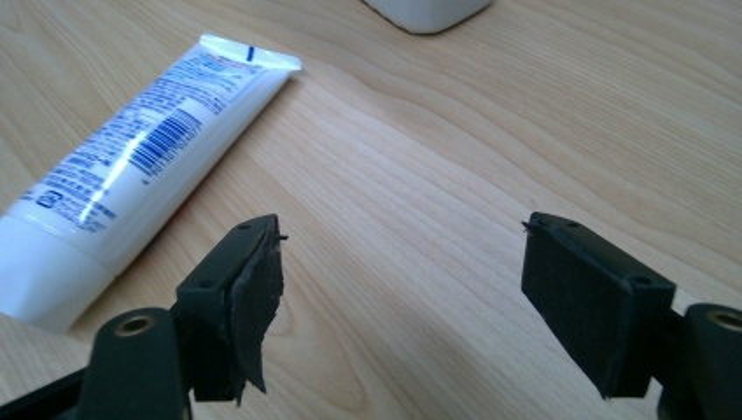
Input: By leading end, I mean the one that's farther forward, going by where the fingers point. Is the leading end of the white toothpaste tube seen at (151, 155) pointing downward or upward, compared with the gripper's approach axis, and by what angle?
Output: up by 36°
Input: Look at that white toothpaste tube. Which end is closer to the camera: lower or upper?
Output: lower
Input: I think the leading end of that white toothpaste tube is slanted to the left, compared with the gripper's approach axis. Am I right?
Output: nope
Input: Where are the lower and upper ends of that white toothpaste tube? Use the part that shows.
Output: (3, 313) and (269, 29)
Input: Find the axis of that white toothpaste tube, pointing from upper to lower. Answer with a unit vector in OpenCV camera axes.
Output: (-0.32, 0.77, -0.56)
